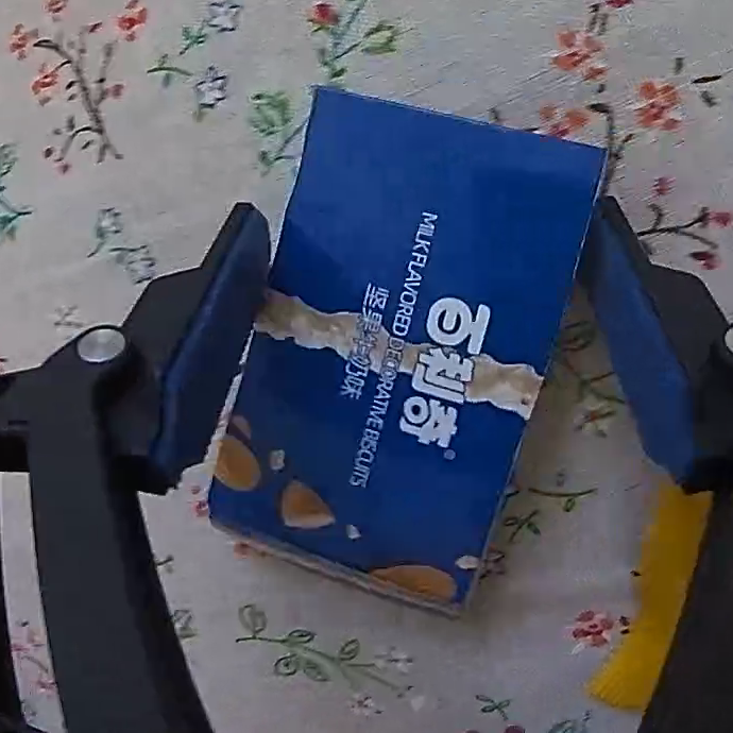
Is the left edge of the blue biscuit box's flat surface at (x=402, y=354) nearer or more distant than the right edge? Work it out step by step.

Normal (right, down, forward): x=-0.29, y=0.16, z=-0.94
Result: More distant

